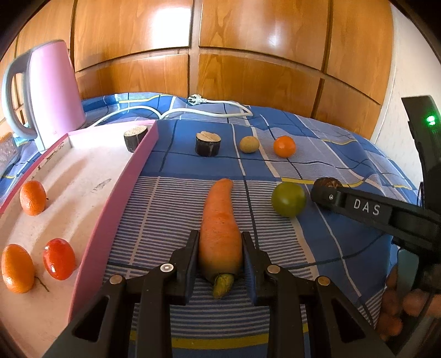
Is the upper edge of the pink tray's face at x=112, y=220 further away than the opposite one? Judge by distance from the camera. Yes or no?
no
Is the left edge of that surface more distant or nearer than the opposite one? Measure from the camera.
nearer
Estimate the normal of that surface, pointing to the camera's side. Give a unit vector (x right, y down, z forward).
[0.98, 0.09, 0.16]
